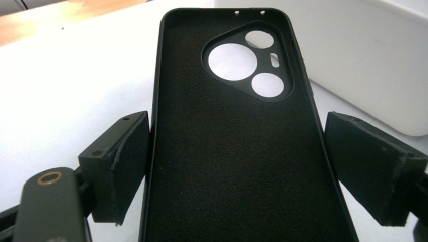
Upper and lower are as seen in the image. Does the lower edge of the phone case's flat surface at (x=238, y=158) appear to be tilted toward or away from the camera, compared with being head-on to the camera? Toward.
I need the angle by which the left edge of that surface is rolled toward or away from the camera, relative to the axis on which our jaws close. 2° away.
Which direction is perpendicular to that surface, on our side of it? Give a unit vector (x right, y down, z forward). [-0.04, -0.46, -0.89]
